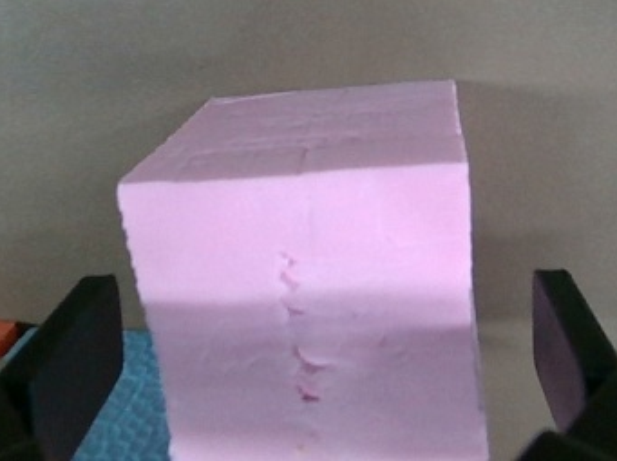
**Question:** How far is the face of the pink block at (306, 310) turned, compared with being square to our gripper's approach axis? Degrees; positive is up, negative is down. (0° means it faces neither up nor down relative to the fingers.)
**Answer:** -4

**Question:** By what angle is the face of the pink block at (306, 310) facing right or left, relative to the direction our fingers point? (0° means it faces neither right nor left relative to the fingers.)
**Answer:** 3° left

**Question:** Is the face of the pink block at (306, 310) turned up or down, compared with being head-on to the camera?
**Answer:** down

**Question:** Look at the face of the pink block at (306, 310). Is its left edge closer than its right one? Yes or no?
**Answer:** no

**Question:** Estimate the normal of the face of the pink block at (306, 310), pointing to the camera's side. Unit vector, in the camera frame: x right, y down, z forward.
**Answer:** x=-0.13, y=0.44, z=-0.89

